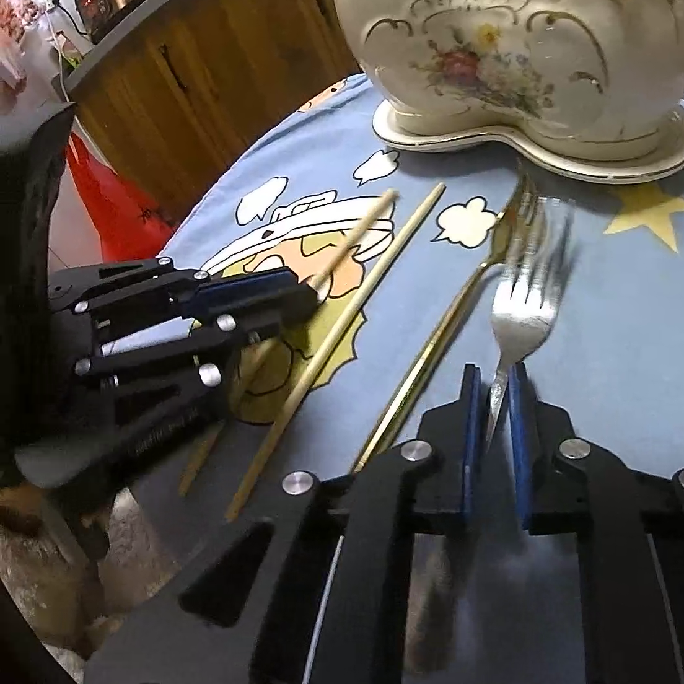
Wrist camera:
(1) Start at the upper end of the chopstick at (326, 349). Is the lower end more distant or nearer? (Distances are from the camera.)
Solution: nearer
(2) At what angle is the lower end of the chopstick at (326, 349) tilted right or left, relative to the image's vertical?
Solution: left by 32°
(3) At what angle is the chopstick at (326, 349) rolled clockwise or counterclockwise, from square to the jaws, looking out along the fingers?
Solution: clockwise by 34°
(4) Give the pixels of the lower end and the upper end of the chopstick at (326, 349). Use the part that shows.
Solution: (229, 521) and (444, 183)
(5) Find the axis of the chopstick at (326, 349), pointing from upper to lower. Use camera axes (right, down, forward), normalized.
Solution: x=-0.55, y=0.82, z=-0.15
